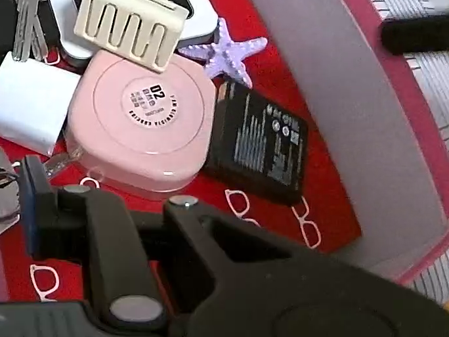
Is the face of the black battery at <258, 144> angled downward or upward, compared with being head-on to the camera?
Upward
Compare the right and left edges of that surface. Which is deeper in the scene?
The right edge
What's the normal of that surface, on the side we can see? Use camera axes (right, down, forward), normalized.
[0.61, -0.24, -0.76]
